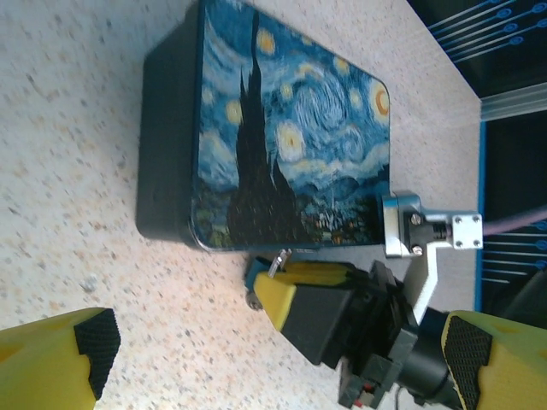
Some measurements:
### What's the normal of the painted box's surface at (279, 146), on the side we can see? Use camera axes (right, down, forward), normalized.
[0.66, -0.04, -0.75]

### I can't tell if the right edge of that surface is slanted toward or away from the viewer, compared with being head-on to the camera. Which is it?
away

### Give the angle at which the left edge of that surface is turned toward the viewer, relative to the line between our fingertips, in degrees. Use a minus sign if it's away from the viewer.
42

